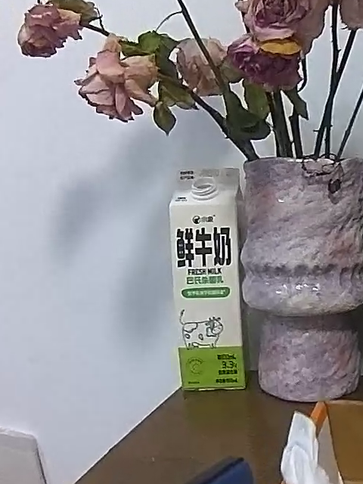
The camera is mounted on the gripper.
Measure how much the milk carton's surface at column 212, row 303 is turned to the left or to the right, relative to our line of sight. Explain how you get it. Normal (right, down, forward): (-0.22, 0.09, -0.97)
Result: left by 10 degrees
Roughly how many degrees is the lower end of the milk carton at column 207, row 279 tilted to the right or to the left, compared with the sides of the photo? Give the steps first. Ends: lower column 217, row 390; upper column 202, row 169
Result: right by 4 degrees
